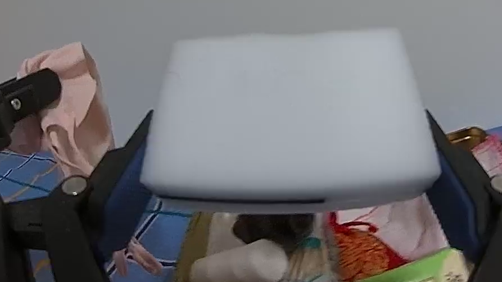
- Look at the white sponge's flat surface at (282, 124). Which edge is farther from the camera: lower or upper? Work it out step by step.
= Normal (right, down, forward): (-0.11, -0.45, -0.88)
Result: the upper edge
